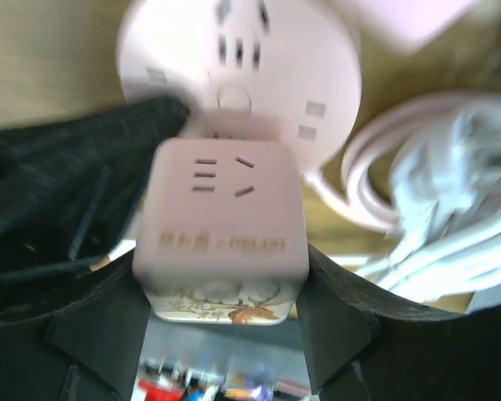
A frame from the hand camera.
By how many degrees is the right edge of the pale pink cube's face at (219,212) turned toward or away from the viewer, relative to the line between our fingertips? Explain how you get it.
Normal (right, down, forward): x=0.07, y=-0.51, z=-0.86
Line between the fingertips: x=1.00, y=-0.01, z=0.04
Result: 3 degrees away.
